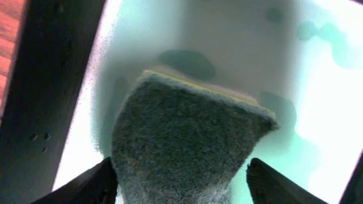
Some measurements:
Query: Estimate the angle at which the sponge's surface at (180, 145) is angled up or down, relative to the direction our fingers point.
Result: 23 degrees up.
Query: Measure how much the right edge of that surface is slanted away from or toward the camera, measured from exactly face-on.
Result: 4 degrees away.
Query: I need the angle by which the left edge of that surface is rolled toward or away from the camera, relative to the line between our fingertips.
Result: 5 degrees toward.
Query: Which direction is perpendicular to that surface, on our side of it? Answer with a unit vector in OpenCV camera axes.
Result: x=0.07, y=0.06, z=-1.00
